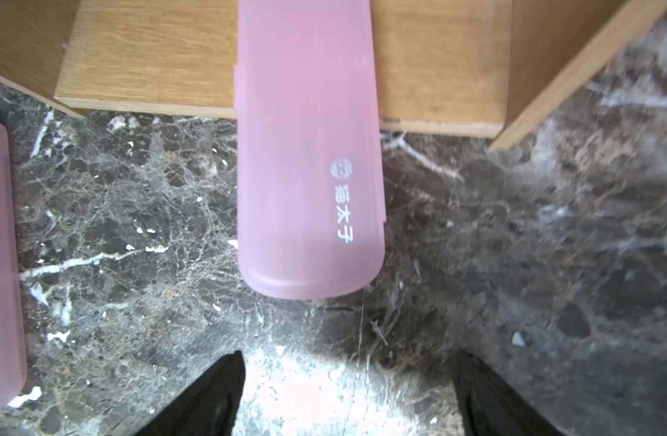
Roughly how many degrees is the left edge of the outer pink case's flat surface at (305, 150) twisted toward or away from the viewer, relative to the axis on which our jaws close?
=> 6 degrees away from the viewer
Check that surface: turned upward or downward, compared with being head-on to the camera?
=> upward
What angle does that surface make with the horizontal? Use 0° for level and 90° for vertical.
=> 3 degrees
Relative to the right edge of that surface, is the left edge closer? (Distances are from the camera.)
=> no
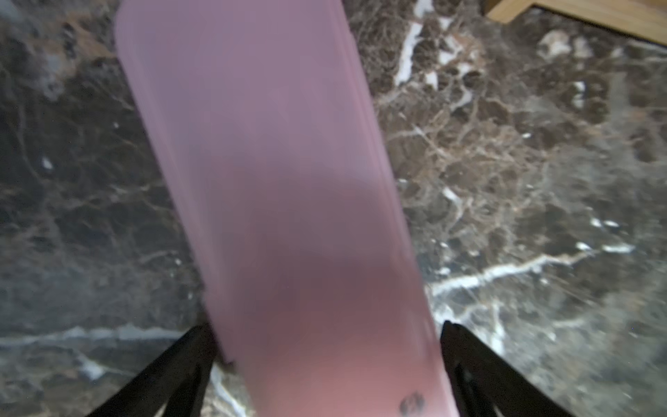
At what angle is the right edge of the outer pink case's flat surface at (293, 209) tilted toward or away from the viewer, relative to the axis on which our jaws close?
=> 7 degrees away from the viewer
